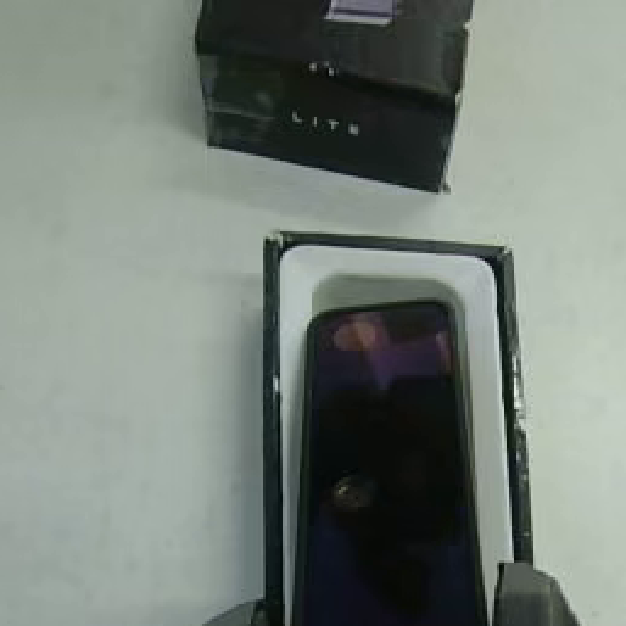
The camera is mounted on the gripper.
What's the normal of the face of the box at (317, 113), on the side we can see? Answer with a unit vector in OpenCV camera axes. (-0.16, 0.80, -0.58)
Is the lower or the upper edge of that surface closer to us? Upper
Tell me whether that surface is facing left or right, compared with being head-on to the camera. Left
